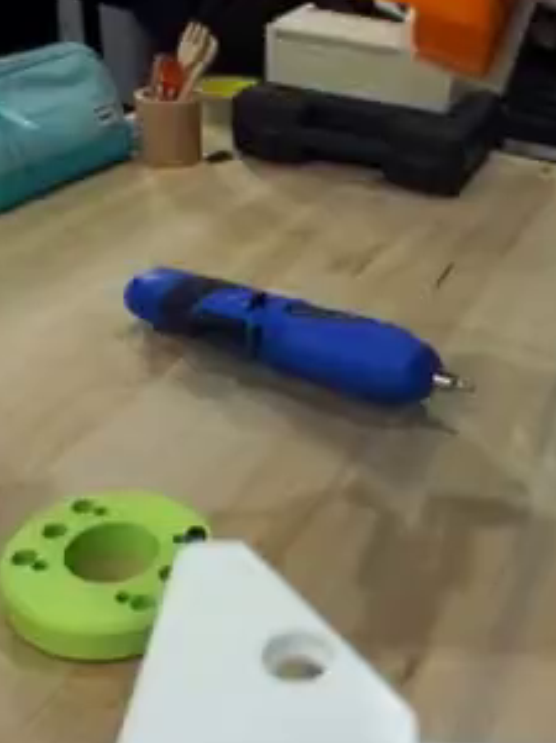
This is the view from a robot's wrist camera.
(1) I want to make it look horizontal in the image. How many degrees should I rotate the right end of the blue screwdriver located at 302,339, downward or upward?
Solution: Turn it upward by 18 degrees
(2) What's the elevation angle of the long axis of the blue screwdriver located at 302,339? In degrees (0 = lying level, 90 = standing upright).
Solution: 0 degrees
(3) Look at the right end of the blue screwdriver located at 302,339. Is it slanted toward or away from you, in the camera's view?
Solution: Toward me
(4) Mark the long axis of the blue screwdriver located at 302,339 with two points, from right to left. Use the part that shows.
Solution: 467,391 and 127,284
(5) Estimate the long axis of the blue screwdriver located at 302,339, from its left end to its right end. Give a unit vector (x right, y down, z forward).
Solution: (0.86, 0.28, -0.43)
